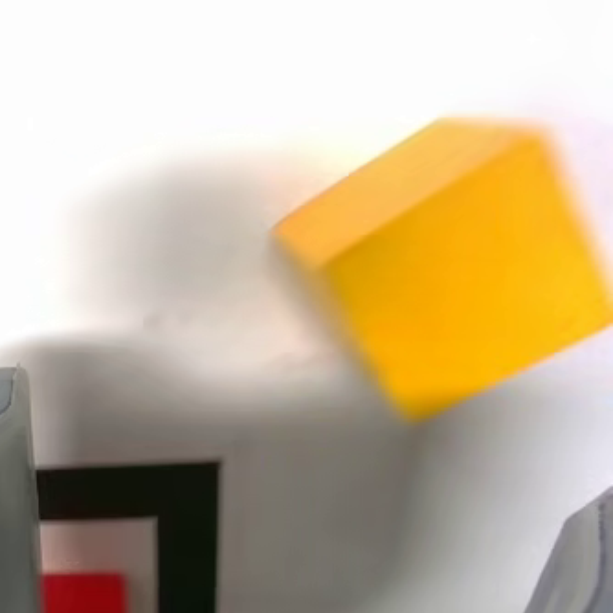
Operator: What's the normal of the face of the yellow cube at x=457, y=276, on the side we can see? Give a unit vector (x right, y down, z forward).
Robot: [0.25, 0.27, -0.93]
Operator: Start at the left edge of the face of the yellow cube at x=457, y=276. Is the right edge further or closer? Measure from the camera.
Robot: further
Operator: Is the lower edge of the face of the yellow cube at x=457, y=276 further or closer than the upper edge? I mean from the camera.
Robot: further
